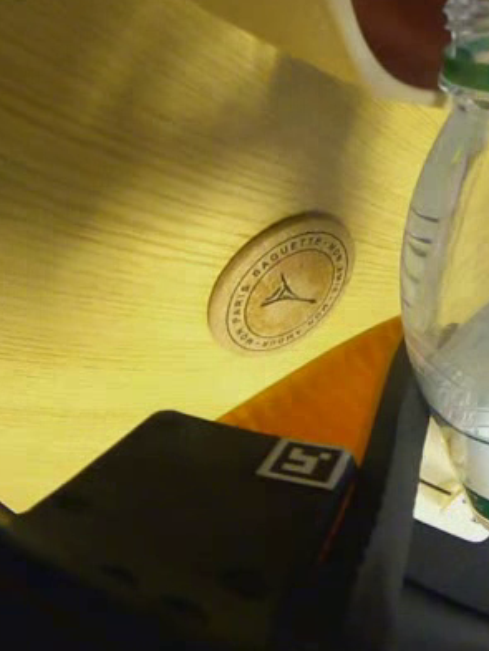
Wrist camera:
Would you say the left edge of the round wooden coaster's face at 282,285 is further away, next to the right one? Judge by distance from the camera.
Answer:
No
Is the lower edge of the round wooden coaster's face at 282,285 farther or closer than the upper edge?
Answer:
Farther
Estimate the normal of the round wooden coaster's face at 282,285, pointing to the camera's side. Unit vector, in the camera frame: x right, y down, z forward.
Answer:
[0.63, 0.55, -0.55]
